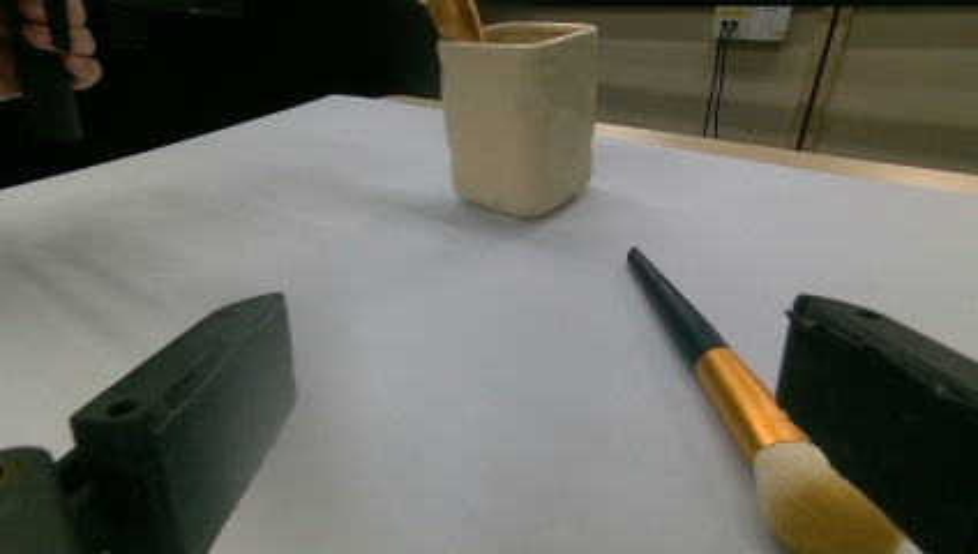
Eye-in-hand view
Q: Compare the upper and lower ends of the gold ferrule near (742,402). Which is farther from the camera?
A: upper
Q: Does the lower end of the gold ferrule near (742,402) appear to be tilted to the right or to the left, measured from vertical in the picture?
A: right
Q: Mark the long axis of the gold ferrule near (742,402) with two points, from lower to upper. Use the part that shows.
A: (782,454) and (705,355)
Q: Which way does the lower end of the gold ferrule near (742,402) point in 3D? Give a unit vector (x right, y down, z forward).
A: (0.13, 0.50, -0.86)
